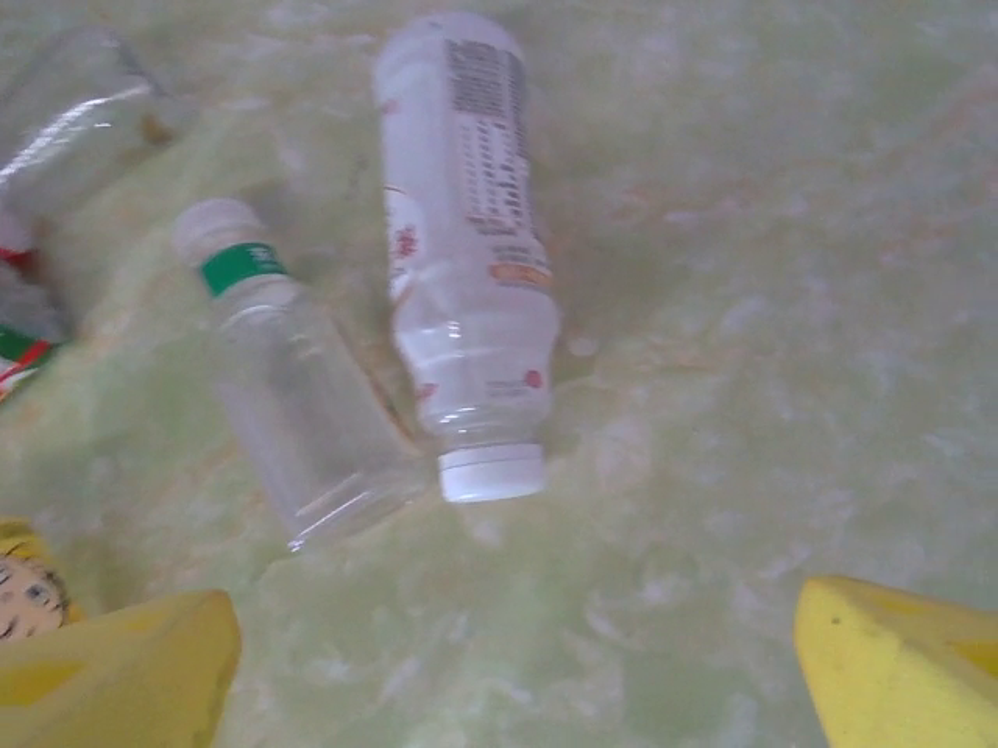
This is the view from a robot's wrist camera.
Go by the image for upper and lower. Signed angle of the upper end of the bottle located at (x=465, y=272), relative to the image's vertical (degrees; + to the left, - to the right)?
7

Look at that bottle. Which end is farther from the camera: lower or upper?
upper

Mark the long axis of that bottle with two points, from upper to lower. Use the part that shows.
(x=434, y=14) and (x=492, y=499)

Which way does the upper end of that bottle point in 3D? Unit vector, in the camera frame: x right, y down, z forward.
(-0.12, -0.98, 0.15)

